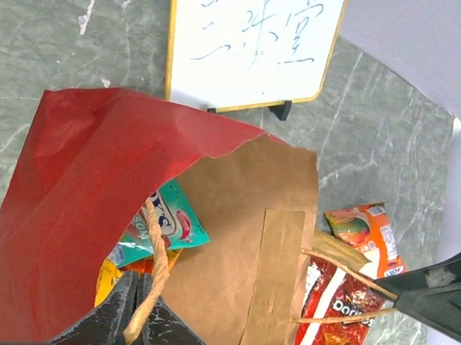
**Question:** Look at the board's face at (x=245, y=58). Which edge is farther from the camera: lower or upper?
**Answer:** the lower edge

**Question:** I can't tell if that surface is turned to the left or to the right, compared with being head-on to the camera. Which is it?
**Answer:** to the right

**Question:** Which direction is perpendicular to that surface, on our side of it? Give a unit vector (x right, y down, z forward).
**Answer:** [0.63, 0.39, -0.67]

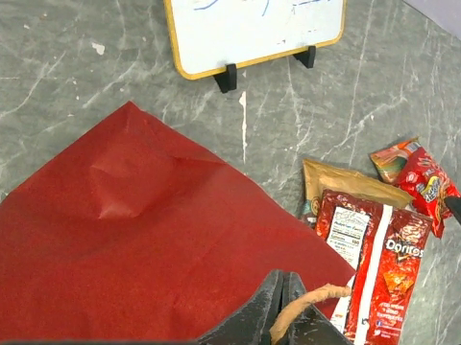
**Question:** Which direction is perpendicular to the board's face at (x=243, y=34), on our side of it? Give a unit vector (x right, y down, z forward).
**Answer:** [0.61, 0.35, -0.70]

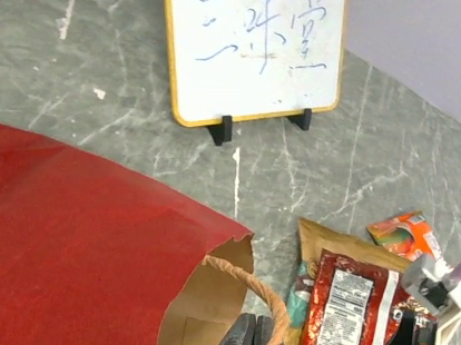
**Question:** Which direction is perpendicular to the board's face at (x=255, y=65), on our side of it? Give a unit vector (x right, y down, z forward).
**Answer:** [0.64, 0.19, -0.75]

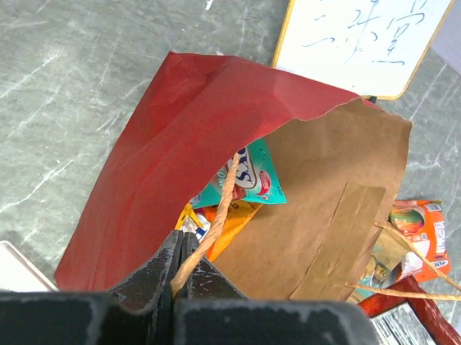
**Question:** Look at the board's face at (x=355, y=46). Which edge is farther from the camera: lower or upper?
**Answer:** the lower edge

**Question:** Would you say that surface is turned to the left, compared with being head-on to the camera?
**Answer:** nope

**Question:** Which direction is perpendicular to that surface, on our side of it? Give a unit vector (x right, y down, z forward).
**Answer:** [0.43, 0.53, -0.73]

